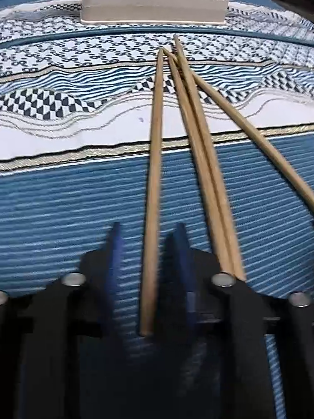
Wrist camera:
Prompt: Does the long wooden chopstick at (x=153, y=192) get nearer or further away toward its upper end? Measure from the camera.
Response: Further away

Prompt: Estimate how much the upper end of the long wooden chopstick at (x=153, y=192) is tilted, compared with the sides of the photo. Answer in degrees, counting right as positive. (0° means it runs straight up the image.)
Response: 3

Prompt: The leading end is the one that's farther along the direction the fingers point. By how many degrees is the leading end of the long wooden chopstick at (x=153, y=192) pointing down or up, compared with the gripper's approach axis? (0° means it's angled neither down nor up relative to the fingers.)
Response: 39 degrees up

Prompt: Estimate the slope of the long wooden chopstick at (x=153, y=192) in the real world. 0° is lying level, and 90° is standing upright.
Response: 0 degrees

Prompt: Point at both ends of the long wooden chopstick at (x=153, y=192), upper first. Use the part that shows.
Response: (x=160, y=48) and (x=146, y=335)

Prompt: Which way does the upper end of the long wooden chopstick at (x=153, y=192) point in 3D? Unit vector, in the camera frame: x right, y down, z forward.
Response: [0.03, -0.90, 0.44]

